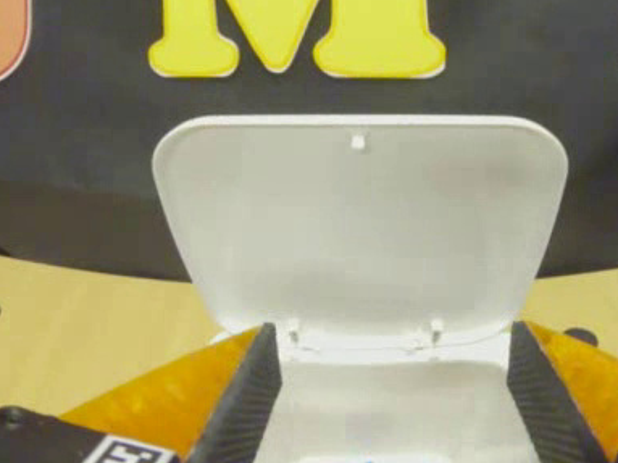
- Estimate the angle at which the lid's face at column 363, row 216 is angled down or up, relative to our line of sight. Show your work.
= Normal (right, down, forward): x=-0.07, y=0.63, z=-0.77
Result: Down by 37°
